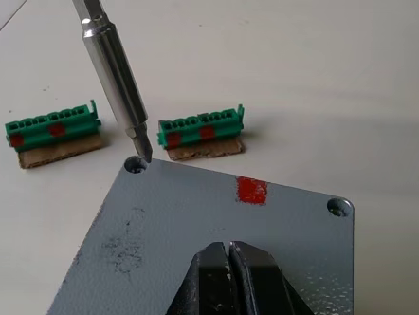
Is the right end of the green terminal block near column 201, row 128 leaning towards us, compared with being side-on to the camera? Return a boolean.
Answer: false
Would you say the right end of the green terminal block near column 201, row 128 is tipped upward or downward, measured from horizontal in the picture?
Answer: up
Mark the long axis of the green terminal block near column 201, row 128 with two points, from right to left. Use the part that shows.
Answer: column 246, row 121 and column 157, row 136
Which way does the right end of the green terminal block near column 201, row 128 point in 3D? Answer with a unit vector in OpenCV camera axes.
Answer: x=0.94, y=-0.17, z=0.30
